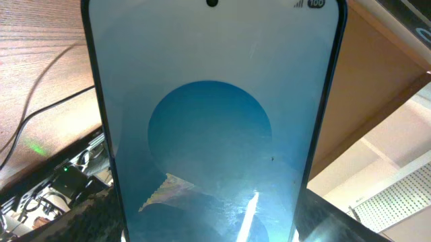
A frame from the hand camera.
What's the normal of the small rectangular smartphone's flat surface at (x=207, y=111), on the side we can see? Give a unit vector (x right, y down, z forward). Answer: (-0.05, 0.38, -0.93)
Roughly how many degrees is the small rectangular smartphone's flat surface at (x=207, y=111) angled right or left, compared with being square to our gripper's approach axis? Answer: 2° left
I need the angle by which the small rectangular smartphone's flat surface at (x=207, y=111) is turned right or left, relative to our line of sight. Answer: 5° left
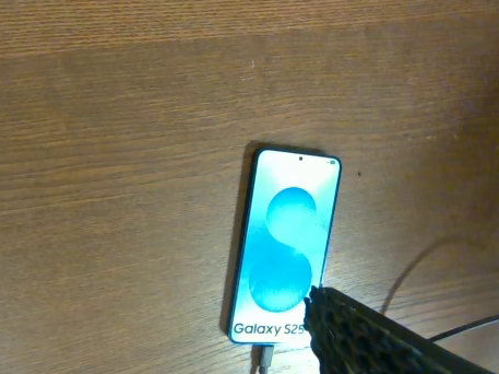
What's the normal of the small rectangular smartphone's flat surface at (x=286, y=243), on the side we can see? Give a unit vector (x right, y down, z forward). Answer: (0.43, 0.13, -0.89)
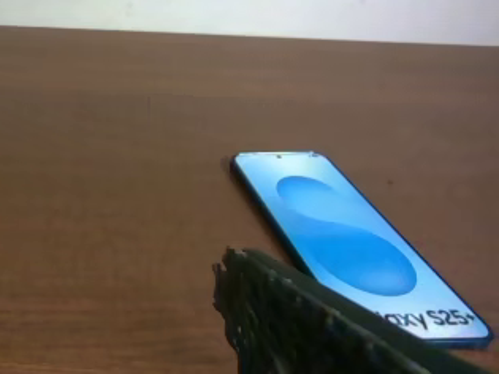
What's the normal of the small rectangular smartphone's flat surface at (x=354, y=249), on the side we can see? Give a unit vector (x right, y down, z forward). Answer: (0.26, -0.76, -0.59)
